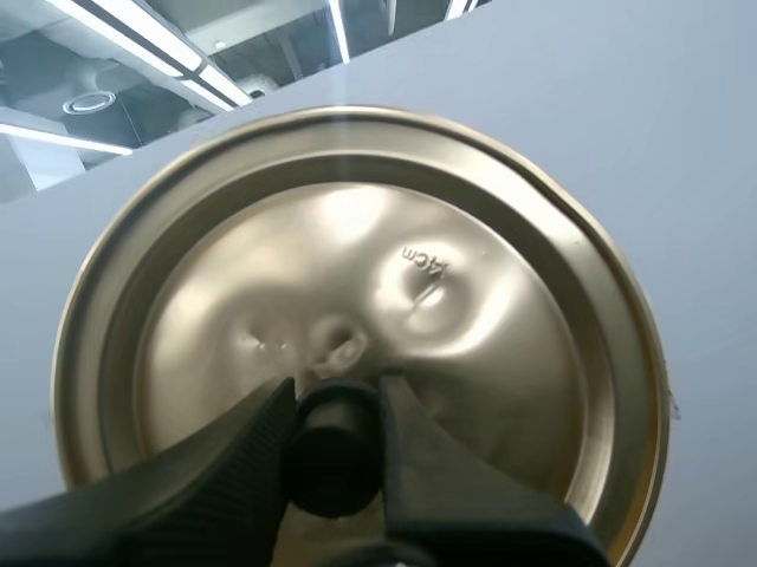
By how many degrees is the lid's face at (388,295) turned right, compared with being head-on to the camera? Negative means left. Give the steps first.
Normal (right, down, forward): x=-0.09, y=0.02, z=-1.00
Result: -4
